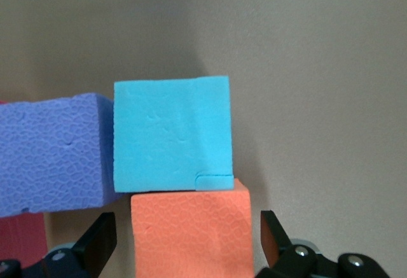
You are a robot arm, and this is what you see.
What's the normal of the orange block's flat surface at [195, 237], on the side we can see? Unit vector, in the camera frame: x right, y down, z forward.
x=-0.03, y=-0.04, z=-1.00

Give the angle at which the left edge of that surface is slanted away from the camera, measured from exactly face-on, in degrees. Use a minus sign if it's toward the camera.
4

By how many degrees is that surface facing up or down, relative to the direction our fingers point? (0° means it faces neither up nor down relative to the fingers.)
12° up

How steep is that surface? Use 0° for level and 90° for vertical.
1°

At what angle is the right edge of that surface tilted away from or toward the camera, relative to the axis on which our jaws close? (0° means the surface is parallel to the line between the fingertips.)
2° toward

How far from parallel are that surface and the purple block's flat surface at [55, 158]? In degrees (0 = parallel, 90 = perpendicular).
1°

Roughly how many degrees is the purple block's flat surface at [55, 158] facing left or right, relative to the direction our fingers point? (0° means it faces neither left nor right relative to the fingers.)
2° left

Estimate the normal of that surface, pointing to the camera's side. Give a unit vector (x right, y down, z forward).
x=-0.03, y=-0.05, z=-1.00

